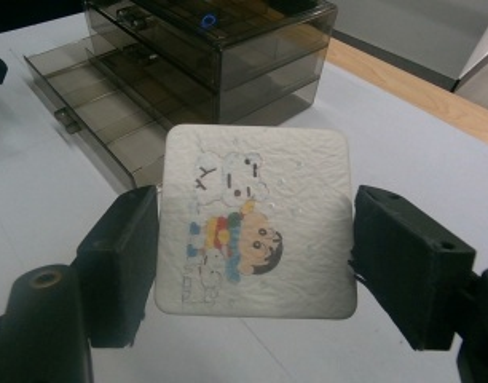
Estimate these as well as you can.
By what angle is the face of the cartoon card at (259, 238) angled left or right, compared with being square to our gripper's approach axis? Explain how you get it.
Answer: Normal (right, down, forward): (0.09, -0.29, -0.95)
Fingers: (-0.05, -0.31, 0.95)
Result: 3° right.
